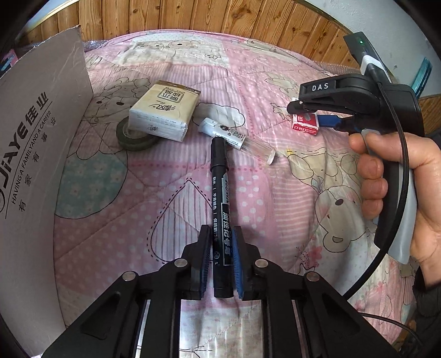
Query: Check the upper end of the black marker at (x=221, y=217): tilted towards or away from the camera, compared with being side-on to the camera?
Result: away
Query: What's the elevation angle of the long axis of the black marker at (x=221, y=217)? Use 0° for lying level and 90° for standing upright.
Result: 1 deg
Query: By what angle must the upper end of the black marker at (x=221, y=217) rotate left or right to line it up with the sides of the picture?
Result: turn it 3 deg right
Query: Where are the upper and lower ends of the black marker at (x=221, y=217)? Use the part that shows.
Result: (x=217, y=136) and (x=224, y=298)
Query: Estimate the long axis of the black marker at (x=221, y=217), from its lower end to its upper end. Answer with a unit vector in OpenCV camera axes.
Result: x=-0.04, y=-0.87, z=0.49
